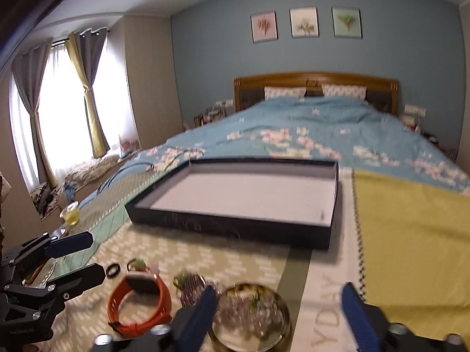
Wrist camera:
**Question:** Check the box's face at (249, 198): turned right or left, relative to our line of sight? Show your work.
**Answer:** Normal (right, down, forward): [-0.17, -0.91, -0.39]
Result: left

